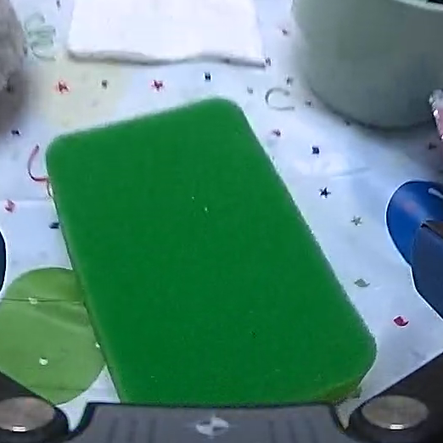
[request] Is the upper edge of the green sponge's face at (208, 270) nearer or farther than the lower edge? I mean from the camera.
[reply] farther
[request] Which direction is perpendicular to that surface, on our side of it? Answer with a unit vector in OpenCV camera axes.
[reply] x=0.07, y=-0.52, z=-0.85
